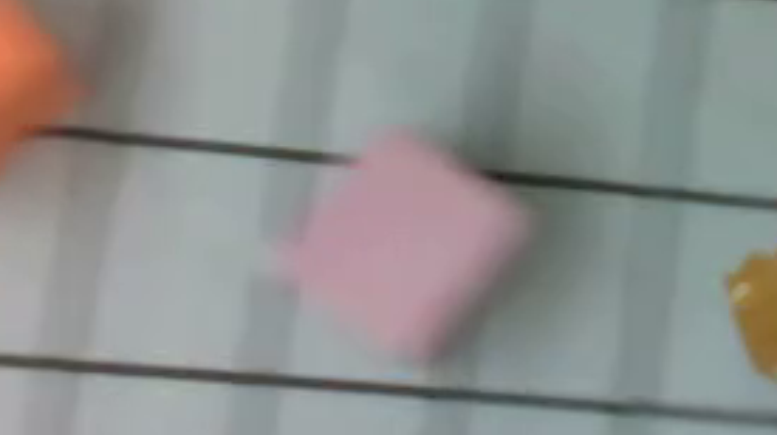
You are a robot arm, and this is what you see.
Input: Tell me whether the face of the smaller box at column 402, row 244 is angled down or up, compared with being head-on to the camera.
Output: Up
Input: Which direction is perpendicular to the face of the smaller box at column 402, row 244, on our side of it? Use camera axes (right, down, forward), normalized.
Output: x=0.00, y=-0.18, z=-0.98
